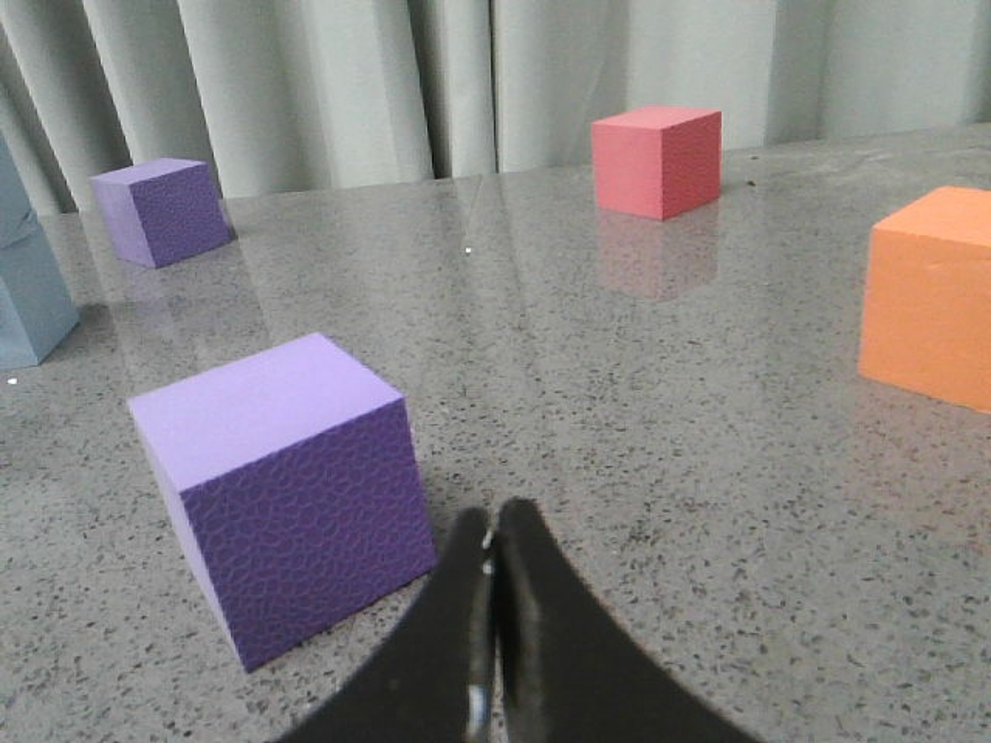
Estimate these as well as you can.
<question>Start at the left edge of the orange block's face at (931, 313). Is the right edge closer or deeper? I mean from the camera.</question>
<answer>Closer.</answer>
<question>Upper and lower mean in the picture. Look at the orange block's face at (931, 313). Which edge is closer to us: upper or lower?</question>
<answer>The upper edge.</answer>
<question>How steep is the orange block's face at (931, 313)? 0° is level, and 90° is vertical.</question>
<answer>89 deg.</answer>
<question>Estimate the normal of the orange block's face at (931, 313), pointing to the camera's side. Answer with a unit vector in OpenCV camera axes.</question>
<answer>[-0.76, 0.39, -0.53]</answer>
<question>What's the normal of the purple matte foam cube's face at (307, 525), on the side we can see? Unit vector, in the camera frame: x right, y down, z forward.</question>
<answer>[0.57, 0.33, -0.76]</answer>
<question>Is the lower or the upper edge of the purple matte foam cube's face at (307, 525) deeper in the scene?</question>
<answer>The lower edge.</answer>
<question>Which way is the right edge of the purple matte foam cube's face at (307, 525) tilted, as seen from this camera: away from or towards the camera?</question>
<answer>Away.</answer>
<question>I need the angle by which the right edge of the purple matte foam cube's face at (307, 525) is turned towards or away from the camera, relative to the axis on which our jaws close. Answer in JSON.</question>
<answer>{"direction": "away", "degrees": 35}</answer>
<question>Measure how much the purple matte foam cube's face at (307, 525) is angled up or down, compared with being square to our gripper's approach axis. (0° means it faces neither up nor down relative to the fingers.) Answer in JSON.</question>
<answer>{"direction": "down", "degrees": 3}</answer>
